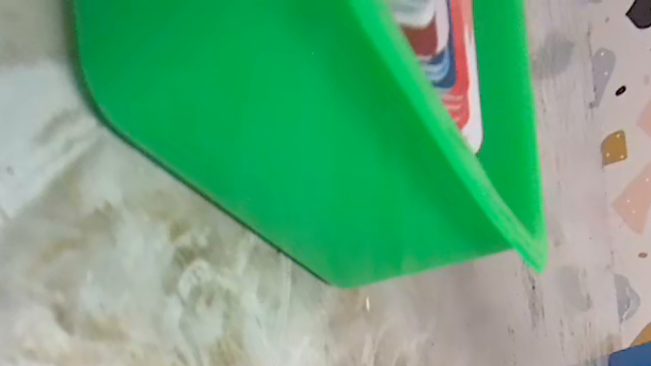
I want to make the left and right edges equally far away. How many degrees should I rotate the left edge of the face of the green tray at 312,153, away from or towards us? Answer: Turn it towards us by 6 degrees.
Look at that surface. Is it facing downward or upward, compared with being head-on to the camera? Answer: Downward.
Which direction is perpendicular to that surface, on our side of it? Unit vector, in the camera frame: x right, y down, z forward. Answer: [-0.04, 0.90, -0.44]
